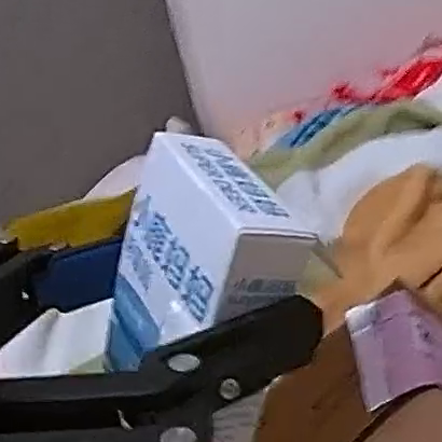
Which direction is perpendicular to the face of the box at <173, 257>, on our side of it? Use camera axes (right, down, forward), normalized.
(-0.83, -0.12, -0.54)
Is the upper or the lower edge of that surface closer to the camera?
lower
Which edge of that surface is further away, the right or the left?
left
